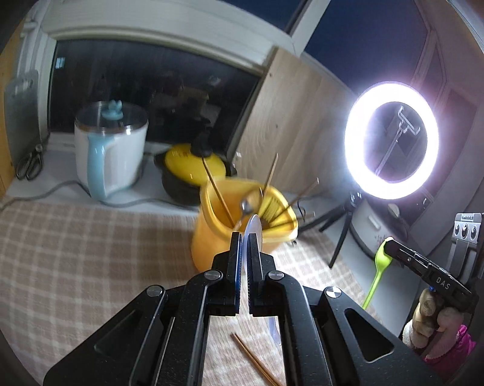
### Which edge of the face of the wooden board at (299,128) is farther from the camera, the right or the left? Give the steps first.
Normal (right, down, forward): (0.36, 0.57, -0.74)
Result: The right edge.

